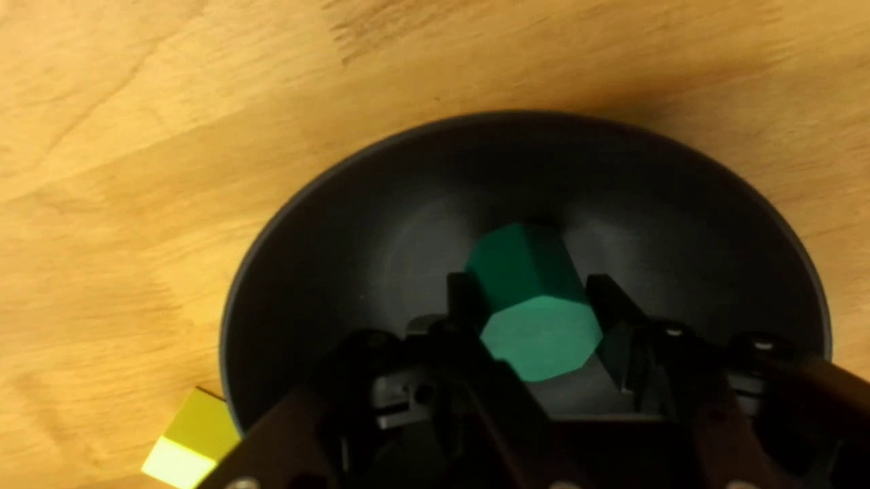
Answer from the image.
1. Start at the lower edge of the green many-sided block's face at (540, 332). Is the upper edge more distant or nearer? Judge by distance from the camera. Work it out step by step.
Normal (right, down, forward): (0.06, 0.54, -0.84)
Result: nearer
